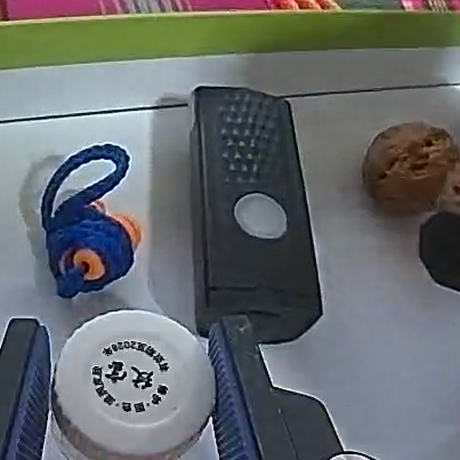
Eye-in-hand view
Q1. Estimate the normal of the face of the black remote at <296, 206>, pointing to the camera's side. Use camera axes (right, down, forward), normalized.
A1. x=0.29, y=-0.52, z=-0.80

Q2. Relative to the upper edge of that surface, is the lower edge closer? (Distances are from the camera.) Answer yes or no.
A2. yes

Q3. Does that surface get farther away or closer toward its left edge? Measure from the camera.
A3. closer

